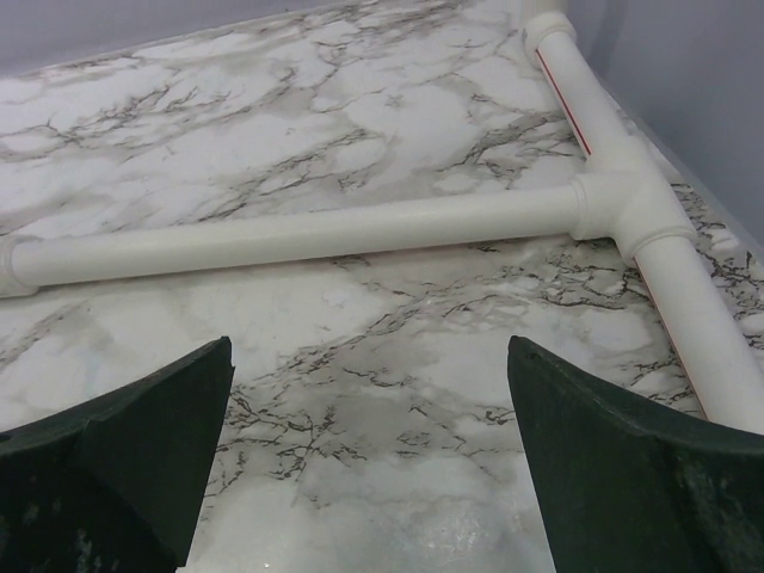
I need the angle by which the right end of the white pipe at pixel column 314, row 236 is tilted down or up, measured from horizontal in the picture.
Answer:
up by 6 degrees
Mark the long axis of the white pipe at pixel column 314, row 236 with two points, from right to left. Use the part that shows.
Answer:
column 577, row 209 and column 9, row 268
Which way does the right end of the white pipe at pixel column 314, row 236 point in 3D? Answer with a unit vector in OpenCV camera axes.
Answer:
[0.99, -0.10, -0.04]
